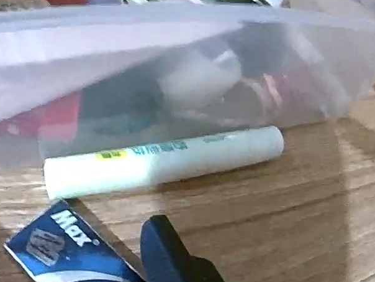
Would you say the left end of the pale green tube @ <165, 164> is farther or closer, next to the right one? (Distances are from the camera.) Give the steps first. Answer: Ends: left <45, 183>; right <284, 140>
Axis, right to left (right, down, forward): [-0.88, 0.14, -0.45]
Result: closer
